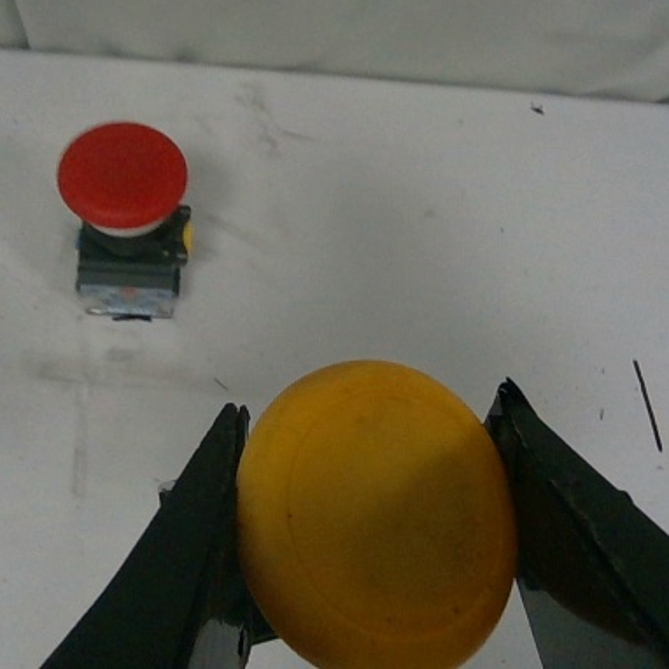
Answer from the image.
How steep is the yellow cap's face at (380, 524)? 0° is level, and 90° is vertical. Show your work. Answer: Normal (right, down, forward): [0.21, -0.37, -0.90]
Up: [0.22, -0.38, -0.90]
Result: 0°
